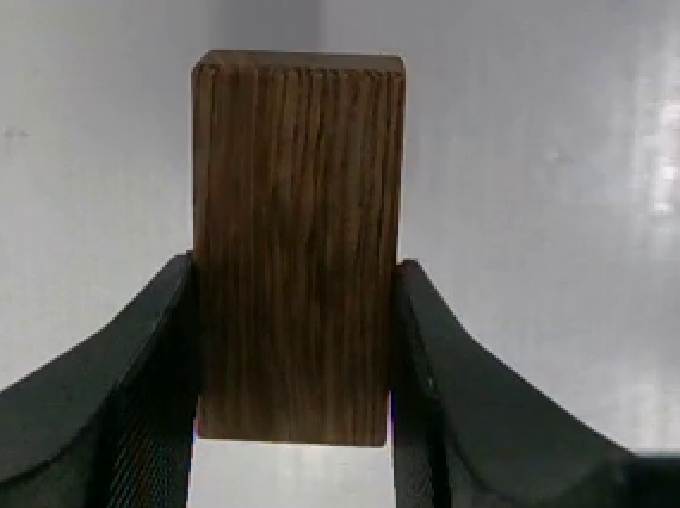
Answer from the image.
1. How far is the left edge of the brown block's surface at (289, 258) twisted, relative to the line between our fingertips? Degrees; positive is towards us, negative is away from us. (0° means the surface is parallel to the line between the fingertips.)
-2
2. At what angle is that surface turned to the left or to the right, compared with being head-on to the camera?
6° left
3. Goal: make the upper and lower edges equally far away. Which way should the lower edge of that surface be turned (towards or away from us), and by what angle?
turn it 17° towards us
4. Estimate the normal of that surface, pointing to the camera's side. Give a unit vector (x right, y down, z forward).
(-0.04, 0.29, -0.95)
